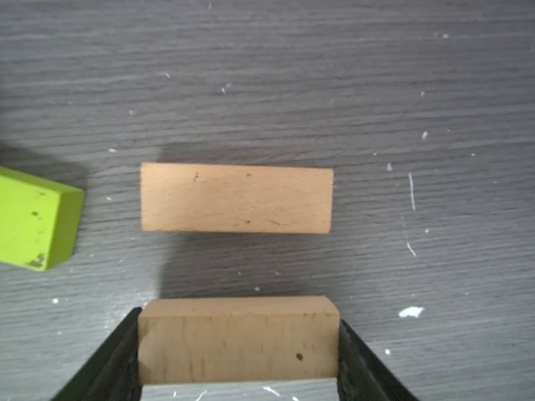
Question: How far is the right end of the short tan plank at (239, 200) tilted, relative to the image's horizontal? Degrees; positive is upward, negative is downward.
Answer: -1

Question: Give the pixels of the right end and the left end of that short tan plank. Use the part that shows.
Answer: (332, 201) and (140, 199)

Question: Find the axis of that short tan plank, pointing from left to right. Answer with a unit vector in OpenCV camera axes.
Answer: x=0.99, y=0.01, z=0.12

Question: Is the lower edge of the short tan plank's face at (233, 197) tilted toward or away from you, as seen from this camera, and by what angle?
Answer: 3° away from me

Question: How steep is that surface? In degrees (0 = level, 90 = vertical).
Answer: 2°

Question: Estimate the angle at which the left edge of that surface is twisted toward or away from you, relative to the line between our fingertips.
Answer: 3° toward me

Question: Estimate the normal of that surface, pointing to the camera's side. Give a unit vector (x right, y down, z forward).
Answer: x=0.12, y=0.07, z=-0.99

